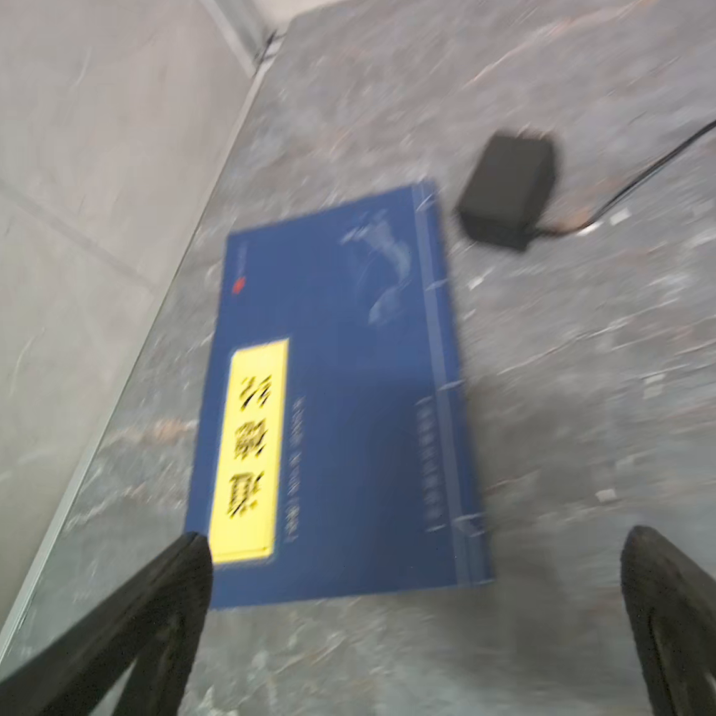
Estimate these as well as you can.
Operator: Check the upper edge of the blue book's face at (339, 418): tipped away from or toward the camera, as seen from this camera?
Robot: Away from the camera
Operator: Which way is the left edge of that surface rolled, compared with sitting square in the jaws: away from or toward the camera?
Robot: Away from the camera
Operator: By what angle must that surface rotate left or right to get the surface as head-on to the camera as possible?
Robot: Turn it 26 deg right
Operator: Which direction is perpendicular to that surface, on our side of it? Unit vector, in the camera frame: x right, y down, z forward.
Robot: [-0.38, -0.40, -0.84]
